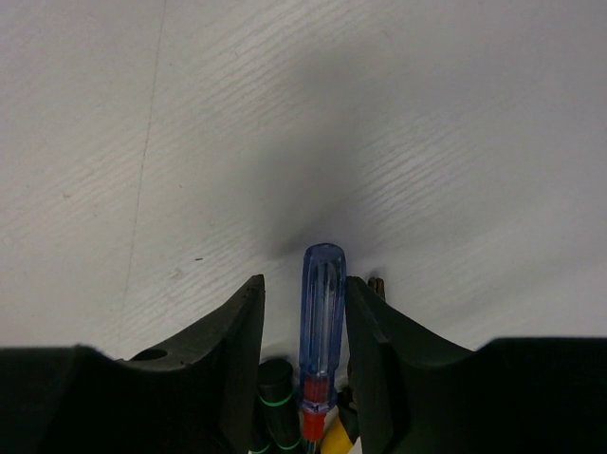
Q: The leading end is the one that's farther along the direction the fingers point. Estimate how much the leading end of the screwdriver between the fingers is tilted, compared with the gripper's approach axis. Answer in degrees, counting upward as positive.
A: 59
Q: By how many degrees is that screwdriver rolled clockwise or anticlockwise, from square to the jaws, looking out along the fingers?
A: Clockwise by 3°.
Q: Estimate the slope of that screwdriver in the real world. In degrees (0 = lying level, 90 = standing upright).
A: 4°.
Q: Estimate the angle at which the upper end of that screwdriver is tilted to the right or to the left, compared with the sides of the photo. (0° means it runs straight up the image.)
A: Right by 3°.
